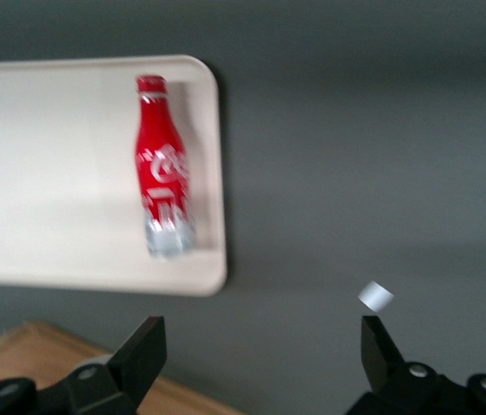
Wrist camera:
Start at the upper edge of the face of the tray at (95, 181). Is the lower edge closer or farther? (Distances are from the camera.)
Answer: farther
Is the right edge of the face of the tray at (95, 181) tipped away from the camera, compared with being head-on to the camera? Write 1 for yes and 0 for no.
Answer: 0
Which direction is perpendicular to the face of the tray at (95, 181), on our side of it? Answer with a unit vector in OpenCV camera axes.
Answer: (-0.22, 0.19, -0.96)
